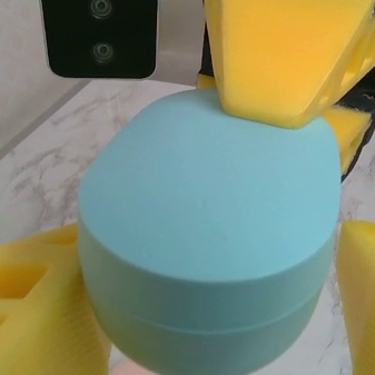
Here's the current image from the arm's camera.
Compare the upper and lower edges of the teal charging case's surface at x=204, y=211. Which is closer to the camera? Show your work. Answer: Normal (right, down, forward): x=0.02, y=-0.73, z=-0.69
Result: lower
